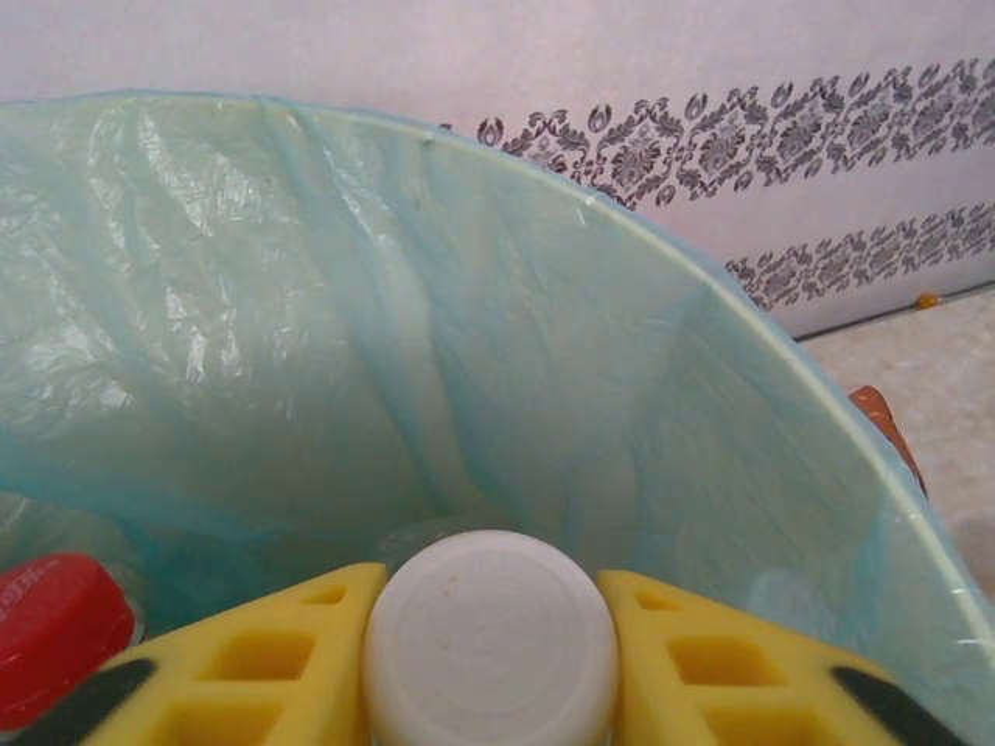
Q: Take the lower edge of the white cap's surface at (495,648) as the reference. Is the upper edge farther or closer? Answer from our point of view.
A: farther
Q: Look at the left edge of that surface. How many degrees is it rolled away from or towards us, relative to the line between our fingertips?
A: 0°
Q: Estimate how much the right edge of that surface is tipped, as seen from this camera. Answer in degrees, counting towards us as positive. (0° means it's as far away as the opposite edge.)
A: -1
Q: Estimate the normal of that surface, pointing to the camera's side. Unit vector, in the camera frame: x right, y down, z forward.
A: x=0.02, y=-0.66, z=-0.75
